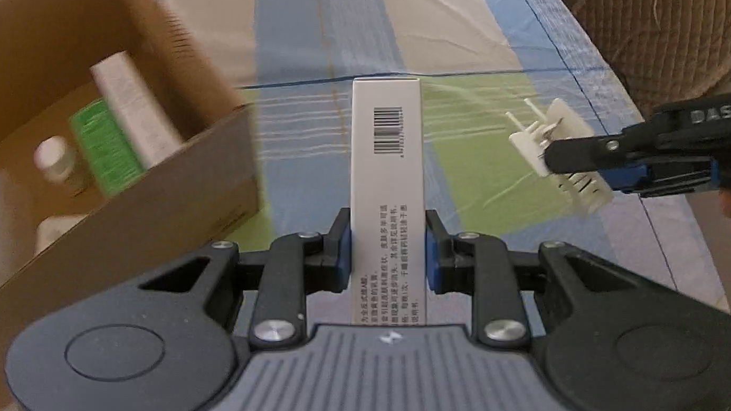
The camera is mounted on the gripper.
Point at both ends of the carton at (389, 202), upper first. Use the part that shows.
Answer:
(386, 77) and (391, 325)
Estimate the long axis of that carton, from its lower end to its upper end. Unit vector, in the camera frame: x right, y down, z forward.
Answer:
(-0.01, -1.00, 0.06)
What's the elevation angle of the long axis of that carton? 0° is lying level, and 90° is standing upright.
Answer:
19 degrees
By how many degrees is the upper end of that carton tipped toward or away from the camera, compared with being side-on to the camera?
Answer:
Away from the camera by 4 degrees
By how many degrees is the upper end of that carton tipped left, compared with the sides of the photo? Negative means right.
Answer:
1
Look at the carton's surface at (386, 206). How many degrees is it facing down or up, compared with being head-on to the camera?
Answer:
Up by 3 degrees
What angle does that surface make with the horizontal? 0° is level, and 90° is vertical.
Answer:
24 degrees
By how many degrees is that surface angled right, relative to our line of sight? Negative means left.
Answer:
-2
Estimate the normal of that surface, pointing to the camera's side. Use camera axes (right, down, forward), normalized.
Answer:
(-0.08, -0.06, -0.99)
